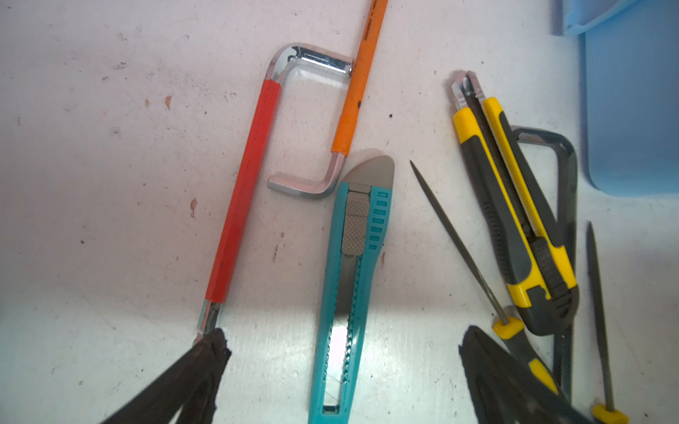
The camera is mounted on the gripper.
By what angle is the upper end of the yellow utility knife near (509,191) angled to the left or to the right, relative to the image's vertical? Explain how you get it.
Ends: upper (460,69); lower (565,334)
Result: 21 degrees left

